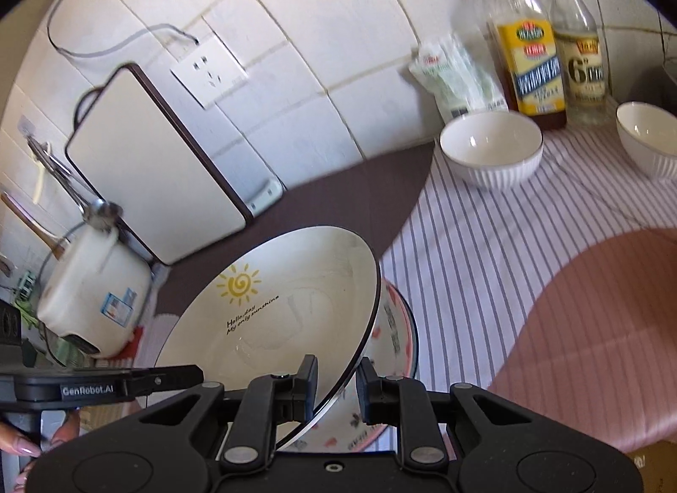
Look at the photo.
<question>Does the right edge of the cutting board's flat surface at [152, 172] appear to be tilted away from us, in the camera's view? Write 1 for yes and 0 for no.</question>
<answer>0</answer>
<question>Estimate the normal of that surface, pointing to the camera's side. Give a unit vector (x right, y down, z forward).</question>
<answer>[-0.12, 0.65, -0.75]</answer>
